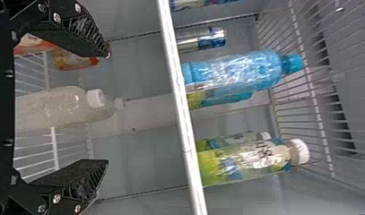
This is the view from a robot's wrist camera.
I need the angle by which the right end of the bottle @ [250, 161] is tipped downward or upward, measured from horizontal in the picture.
Upward by 11 degrees
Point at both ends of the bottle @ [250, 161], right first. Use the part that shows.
[308, 150] and [200, 171]
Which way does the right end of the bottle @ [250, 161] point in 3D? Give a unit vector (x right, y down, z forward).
(0.98, -0.19, 0.01)
